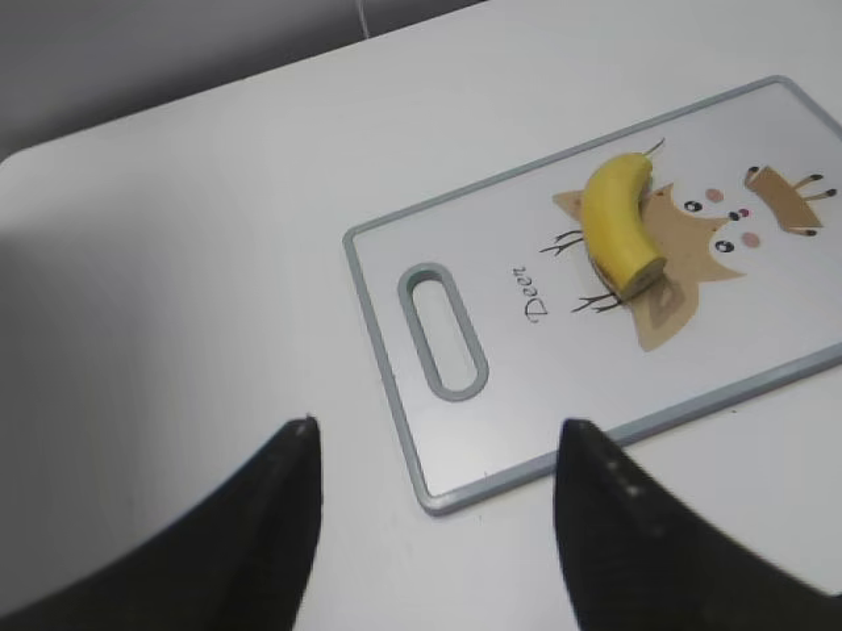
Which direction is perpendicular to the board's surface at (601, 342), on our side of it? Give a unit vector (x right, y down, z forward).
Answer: (-0.18, -0.53, -0.83)
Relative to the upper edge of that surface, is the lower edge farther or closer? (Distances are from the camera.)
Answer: closer
